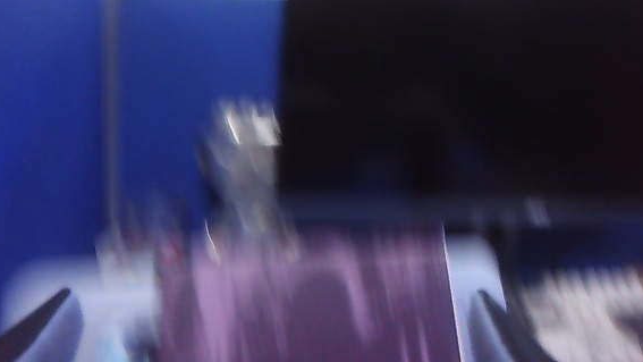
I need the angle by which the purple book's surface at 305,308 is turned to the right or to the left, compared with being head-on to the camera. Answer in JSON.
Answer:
{"direction": "right", "degrees": 10}
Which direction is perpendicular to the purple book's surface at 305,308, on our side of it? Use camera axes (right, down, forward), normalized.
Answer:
[0.20, -0.20, -0.96]
